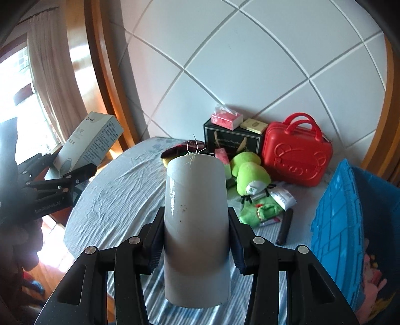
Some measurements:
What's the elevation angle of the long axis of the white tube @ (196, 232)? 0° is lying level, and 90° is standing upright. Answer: 26°
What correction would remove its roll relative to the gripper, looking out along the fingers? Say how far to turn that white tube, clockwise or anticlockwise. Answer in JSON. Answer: {"turn": "none", "degrees": 0}
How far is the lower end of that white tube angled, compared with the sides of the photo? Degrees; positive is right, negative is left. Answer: 0
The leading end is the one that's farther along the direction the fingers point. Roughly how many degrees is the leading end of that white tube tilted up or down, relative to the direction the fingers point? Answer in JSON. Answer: {"direction": "up", "degrees": 54}
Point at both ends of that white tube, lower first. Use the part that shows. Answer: (196, 308) and (196, 154)
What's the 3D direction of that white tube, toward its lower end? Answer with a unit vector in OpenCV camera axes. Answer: (0.01, 0.91, -0.41)
